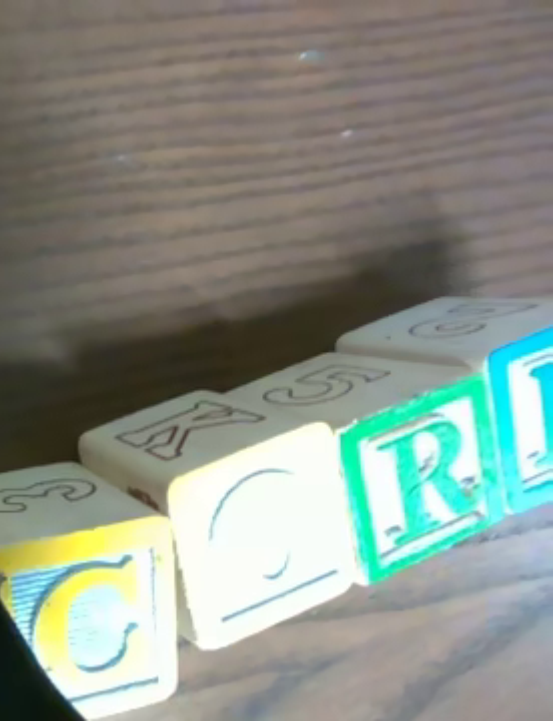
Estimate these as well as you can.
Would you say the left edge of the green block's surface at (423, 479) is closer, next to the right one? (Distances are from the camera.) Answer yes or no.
Yes
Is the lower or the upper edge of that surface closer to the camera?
Upper
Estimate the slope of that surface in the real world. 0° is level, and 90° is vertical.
2°
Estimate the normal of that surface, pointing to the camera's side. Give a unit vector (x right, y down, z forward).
[0.65, 0.08, -0.76]
